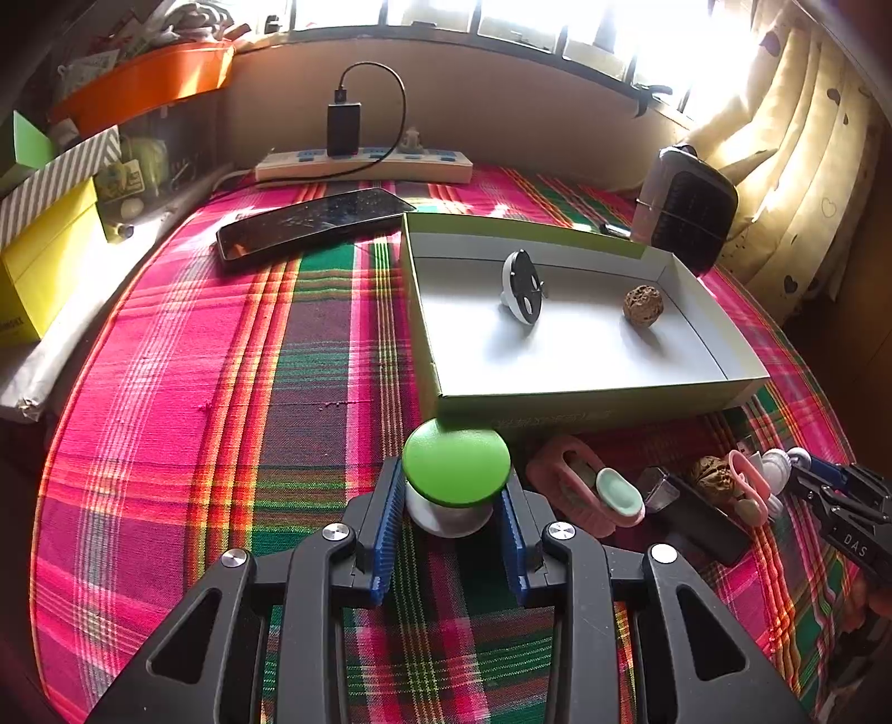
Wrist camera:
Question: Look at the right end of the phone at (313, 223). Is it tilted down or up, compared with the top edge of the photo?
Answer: up

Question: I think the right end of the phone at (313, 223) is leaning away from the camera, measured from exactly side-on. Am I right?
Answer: yes

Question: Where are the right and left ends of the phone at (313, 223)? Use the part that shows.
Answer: (413, 202) and (217, 255)

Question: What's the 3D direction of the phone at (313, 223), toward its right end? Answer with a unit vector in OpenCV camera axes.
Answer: x=0.78, y=-0.38, z=0.50

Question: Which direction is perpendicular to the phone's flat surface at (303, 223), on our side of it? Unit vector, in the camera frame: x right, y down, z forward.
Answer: x=0.14, y=-0.67, z=-0.73

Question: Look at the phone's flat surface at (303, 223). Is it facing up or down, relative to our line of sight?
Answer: up

